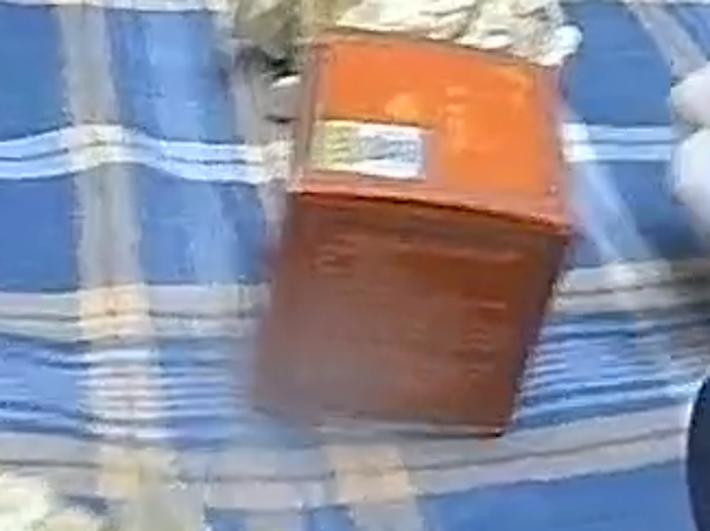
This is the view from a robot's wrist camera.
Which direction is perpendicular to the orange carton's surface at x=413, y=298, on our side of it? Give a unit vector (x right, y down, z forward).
[-0.02, 0.61, -0.80]

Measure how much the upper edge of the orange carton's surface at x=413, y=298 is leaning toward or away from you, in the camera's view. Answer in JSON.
{"direction": "toward", "degrees": 39}

